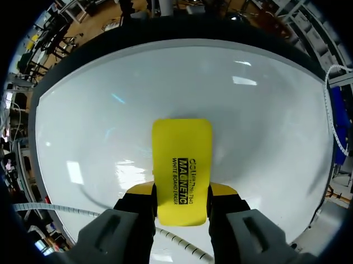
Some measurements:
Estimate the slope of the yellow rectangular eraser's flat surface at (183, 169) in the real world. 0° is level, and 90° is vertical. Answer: 3 deg
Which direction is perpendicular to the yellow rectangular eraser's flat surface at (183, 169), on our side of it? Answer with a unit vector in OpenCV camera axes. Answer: x=-0.04, y=-0.04, z=-1.00
